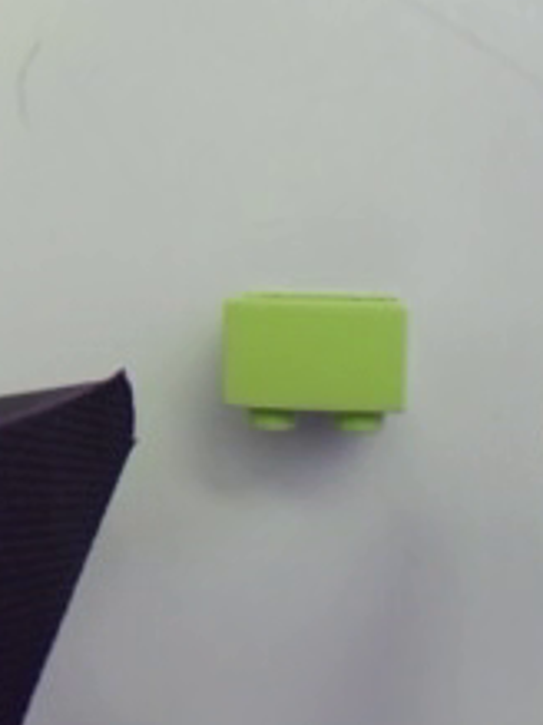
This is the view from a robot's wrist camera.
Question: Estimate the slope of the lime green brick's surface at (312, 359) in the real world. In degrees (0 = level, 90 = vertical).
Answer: 1 degree

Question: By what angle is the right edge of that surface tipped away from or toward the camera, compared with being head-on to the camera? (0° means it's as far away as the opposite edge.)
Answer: toward the camera by 3 degrees

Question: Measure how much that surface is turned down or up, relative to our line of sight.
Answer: down by 8 degrees

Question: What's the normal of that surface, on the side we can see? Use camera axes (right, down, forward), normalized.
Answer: x=-0.10, y=0.14, z=-0.98

